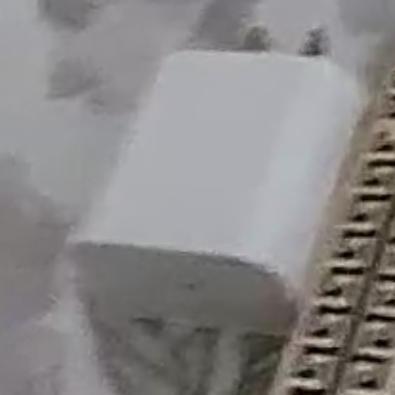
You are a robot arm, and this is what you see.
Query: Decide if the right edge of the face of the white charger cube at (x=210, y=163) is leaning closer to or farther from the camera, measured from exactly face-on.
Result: Closer to the camera.
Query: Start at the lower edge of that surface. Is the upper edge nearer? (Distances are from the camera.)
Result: No.
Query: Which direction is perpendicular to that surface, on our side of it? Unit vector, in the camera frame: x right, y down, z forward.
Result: x=-0.32, y=-0.53, z=-0.79
